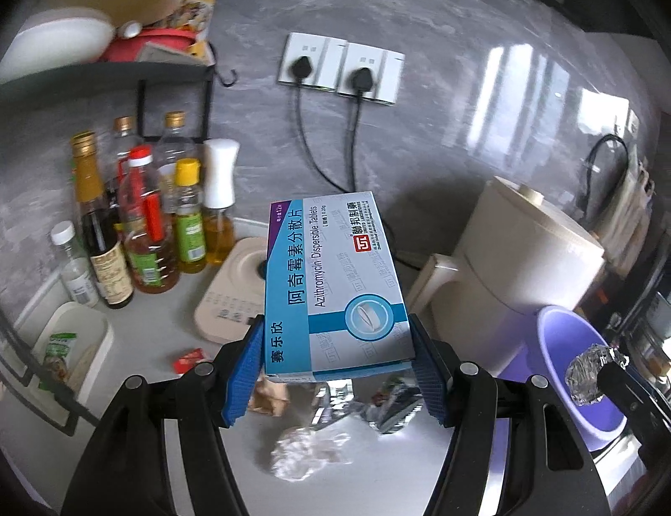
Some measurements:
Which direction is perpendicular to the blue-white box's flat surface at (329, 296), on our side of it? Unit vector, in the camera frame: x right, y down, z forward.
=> (-0.05, -0.58, -0.82)
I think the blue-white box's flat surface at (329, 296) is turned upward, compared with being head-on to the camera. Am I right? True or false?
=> True
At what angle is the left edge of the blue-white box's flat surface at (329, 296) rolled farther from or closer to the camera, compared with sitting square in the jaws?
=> 4 degrees farther
